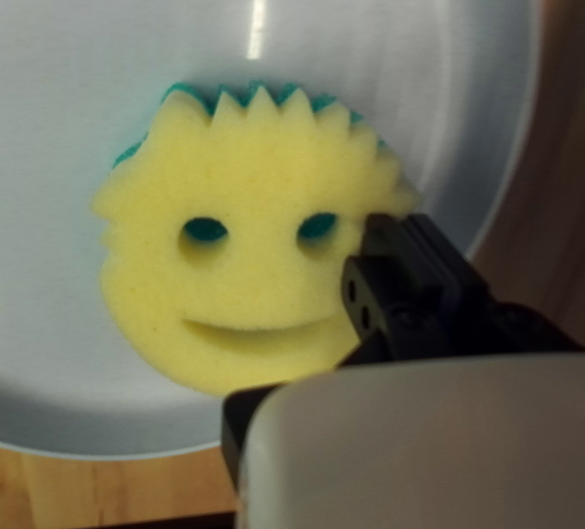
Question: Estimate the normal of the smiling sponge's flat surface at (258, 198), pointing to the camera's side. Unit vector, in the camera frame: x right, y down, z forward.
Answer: (0.23, 0.39, -0.89)

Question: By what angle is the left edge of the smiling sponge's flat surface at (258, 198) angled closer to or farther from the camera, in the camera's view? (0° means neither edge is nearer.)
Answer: 11 deg closer

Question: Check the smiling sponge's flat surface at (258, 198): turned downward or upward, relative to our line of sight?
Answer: Down

